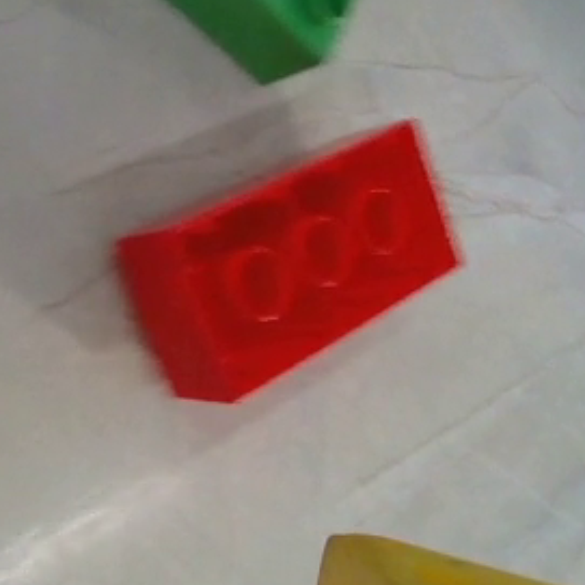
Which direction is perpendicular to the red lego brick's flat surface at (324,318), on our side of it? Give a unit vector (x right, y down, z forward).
(0.64, -0.06, -0.77)
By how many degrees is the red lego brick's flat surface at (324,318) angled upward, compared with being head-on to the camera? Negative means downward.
3
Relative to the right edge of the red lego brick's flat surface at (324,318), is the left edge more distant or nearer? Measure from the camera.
nearer
